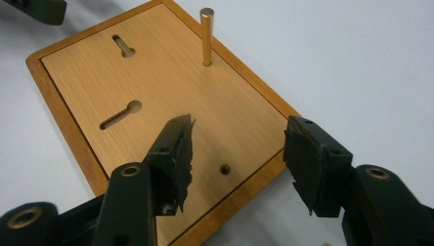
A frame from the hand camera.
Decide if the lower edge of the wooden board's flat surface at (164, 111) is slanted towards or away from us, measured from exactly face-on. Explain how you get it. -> Normal (right, down, forward): [0.02, -0.47, -0.88]
Result: Towards us.
